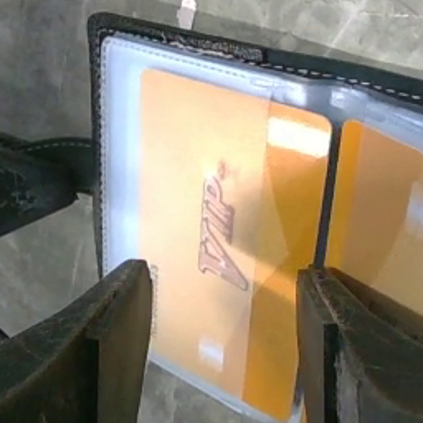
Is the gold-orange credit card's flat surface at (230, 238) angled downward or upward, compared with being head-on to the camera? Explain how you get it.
Normal (right, down, forward): x=-0.64, y=0.30, z=-0.70
Result: Downward.

